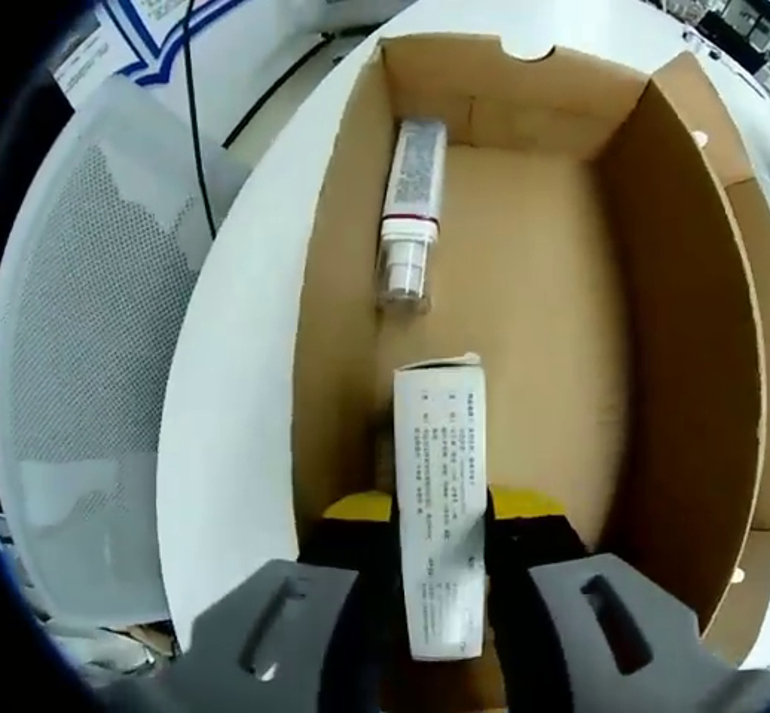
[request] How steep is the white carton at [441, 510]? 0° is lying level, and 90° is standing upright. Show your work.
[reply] Ends: upper [438, 354]; lower [444, 660]
Axis, lower to upper (right, down, forward): x=0.02, y=-0.97, z=0.23
Up: x=-0.19, y=-0.13, z=-0.97
Result: 6°
